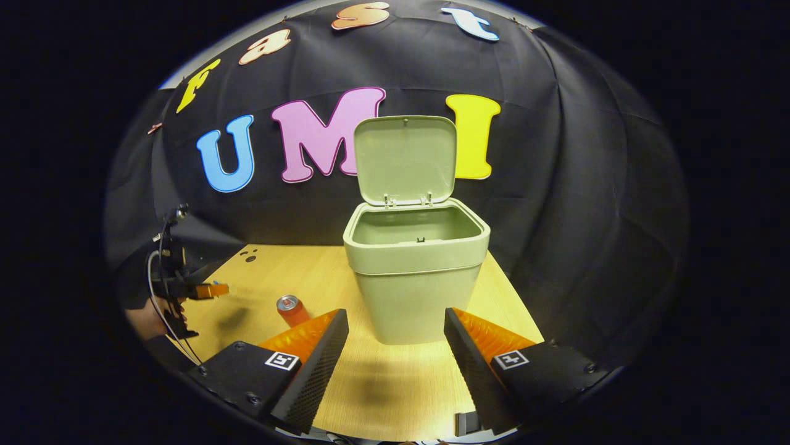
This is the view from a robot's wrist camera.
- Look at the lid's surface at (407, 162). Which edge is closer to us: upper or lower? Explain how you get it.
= Normal (right, down, forward): (0.03, 0.52, -0.85)
Result: Upper.
